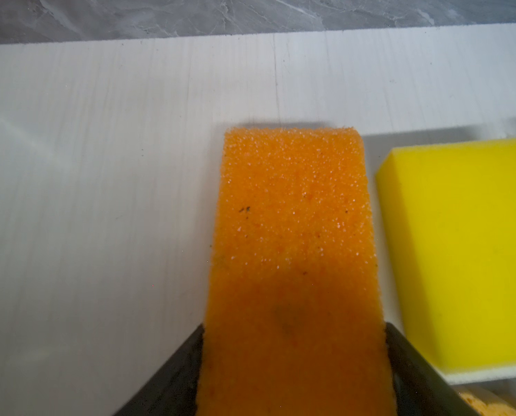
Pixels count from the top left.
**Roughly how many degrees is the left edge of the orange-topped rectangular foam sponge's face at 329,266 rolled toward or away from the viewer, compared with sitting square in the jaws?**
1 degree away from the viewer

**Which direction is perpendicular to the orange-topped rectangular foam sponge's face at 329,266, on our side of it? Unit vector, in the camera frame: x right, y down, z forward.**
x=-0.15, y=-0.35, z=-0.93

